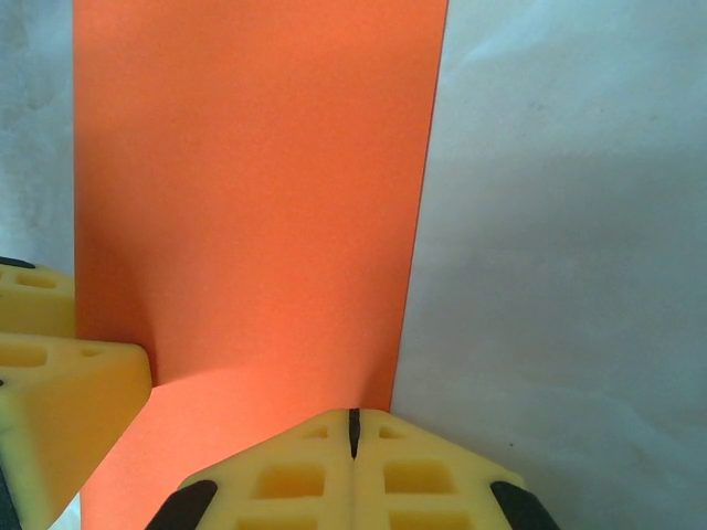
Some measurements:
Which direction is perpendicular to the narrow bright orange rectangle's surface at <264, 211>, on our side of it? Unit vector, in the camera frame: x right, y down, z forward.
[-0.41, 0.09, -0.91]
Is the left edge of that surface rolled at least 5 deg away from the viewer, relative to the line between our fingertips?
yes
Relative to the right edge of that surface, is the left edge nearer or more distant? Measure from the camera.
more distant
